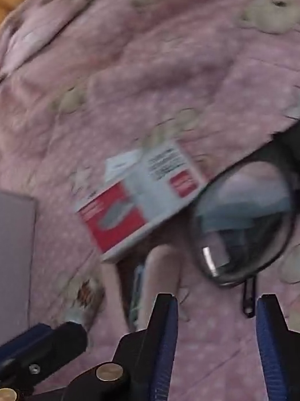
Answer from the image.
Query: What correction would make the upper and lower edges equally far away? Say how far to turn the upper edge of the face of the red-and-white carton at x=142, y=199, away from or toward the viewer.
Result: turn it 19 degrees toward the viewer
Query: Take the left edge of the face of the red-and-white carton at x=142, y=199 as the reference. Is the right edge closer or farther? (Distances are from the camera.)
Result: closer
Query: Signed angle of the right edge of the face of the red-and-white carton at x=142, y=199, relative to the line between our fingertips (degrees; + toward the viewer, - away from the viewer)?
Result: 0
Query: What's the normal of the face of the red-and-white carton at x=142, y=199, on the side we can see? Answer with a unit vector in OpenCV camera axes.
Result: (-0.17, -0.31, -0.94)
